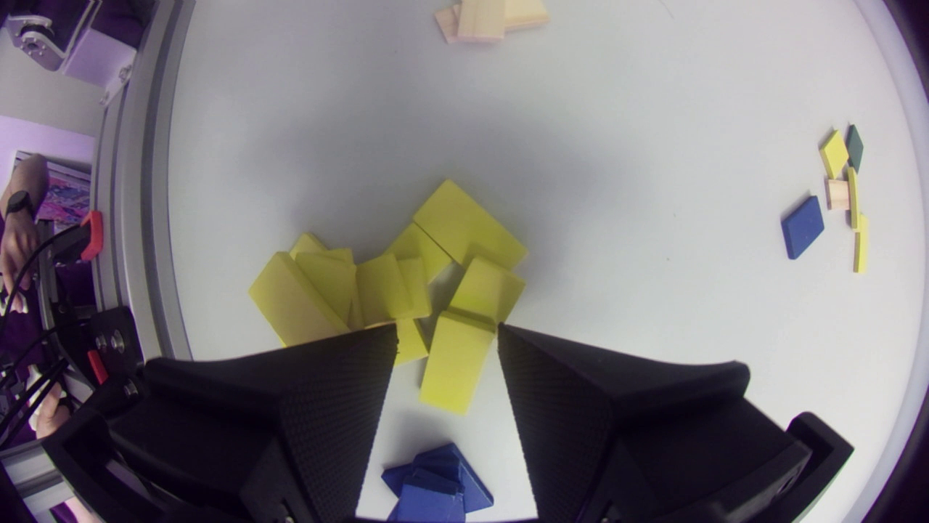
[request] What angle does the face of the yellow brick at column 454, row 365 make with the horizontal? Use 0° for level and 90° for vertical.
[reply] 4°.
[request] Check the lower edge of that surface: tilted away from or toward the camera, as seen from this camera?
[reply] Away.
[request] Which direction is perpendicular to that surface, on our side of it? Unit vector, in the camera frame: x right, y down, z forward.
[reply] [-0.08, 0.11, -0.99]
